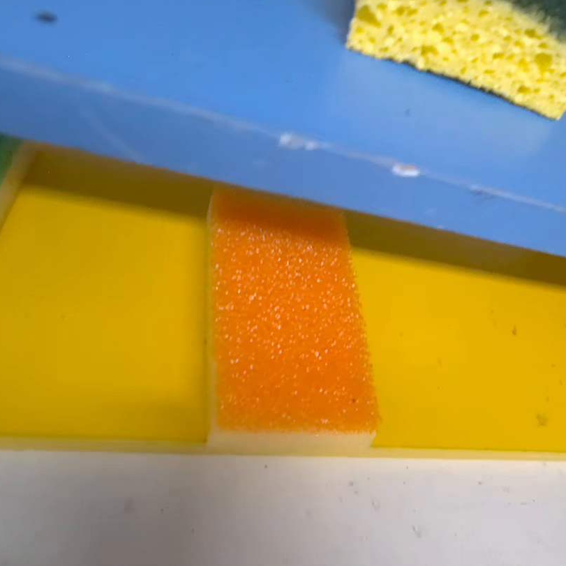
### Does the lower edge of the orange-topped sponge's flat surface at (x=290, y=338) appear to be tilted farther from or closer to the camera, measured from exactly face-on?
Closer

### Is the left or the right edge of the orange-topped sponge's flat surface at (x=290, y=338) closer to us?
Left

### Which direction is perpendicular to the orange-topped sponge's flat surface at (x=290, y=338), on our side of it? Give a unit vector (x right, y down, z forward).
x=0.28, y=-0.60, z=-0.75

